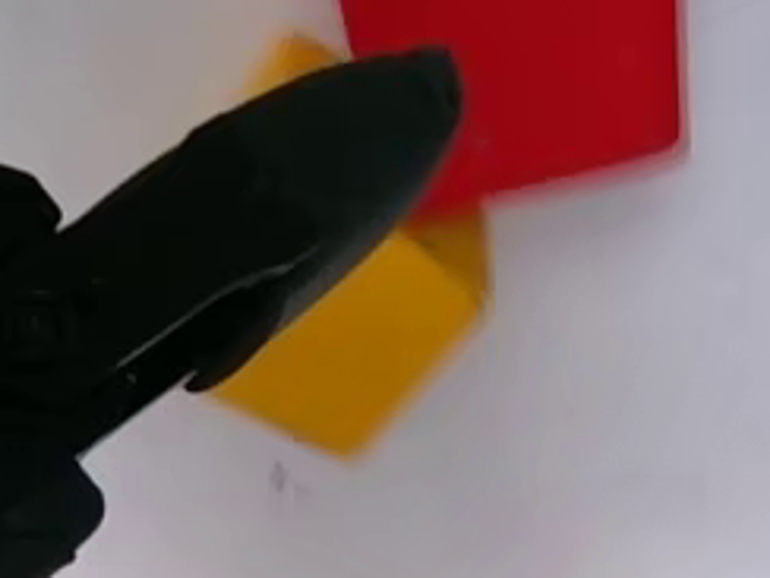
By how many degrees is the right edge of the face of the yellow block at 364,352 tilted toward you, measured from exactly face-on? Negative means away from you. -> 0
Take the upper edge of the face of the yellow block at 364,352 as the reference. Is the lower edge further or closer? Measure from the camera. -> further
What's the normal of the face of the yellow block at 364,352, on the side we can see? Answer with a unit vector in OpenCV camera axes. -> [0.01, 0.60, -0.80]
